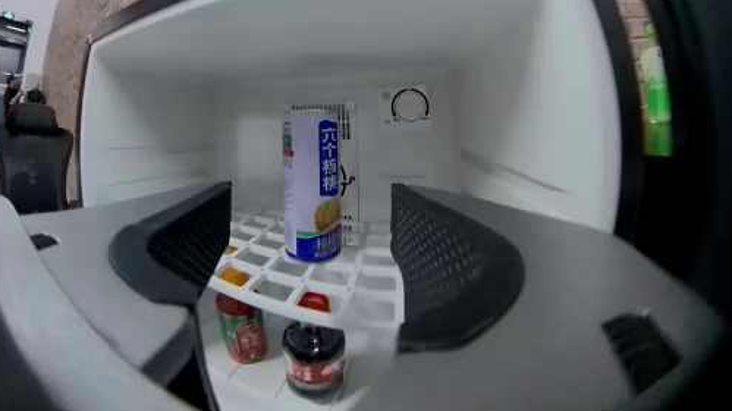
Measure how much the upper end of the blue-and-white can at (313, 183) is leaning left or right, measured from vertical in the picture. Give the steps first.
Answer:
Ends: upper (311, 109); lower (315, 263)
Result: Left by 1°.
